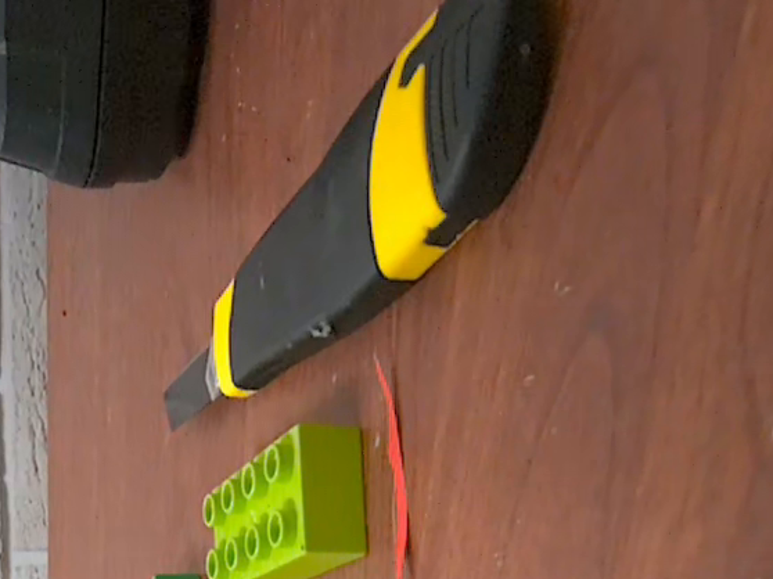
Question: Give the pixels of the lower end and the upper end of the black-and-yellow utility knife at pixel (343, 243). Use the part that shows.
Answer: (167, 421) and (556, 26)

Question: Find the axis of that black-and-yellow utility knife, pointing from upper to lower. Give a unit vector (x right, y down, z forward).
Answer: [-0.53, 0.37, 0.77]

